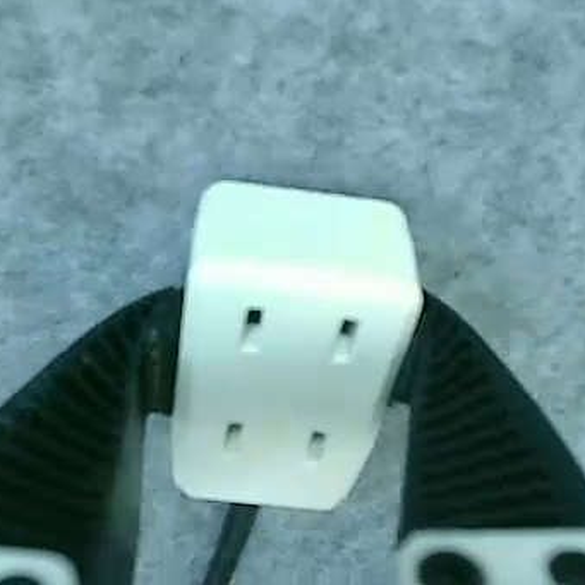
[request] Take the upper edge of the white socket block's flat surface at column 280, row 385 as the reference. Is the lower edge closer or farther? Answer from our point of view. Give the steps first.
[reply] Normal (right, down, forward): [0.01, 0.66, -0.75]
Result: Farther
